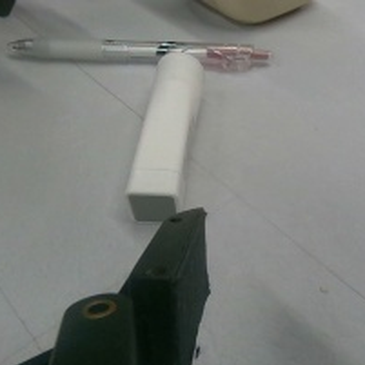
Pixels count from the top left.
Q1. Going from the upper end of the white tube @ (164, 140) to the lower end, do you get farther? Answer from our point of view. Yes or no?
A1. No.

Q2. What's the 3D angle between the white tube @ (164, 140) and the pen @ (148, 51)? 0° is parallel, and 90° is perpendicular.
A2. 86°.

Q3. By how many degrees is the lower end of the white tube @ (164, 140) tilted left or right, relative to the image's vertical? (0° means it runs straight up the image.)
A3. Left by 13°.

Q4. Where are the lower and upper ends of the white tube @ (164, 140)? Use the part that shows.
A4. (146, 222) and (184, 53)

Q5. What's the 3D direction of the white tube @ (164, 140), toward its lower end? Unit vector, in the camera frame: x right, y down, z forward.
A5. [-0.14, 0.76, -0.63]

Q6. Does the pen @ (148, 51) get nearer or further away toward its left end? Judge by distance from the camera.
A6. Further away.

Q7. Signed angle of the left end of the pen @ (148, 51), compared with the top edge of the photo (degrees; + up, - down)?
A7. 2

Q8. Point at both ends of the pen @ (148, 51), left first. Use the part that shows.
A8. (8, 47) and (269, 54)

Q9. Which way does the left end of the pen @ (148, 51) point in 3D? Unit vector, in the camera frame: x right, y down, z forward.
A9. [-0.99, 0.00, 0.12]

